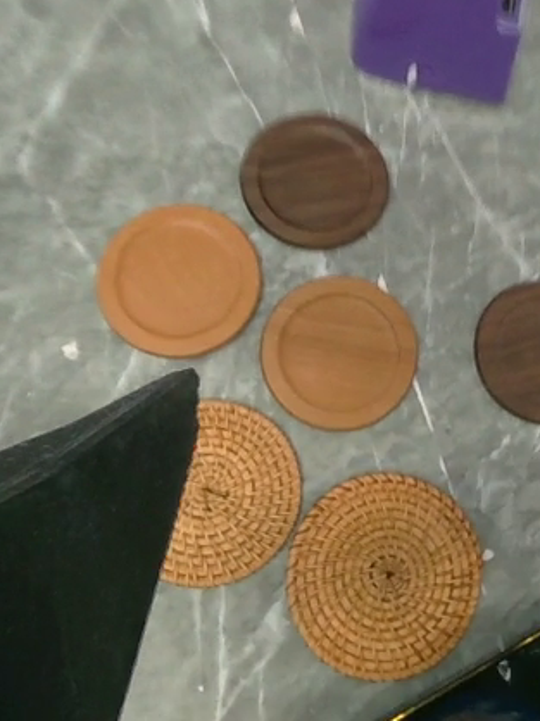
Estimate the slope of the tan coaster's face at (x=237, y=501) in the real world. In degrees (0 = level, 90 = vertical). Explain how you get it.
Normal (right, down, forward): [0.00, -0.19, -0.98]
Up: [0.00, -0.19, -0.98]
Result: 0°
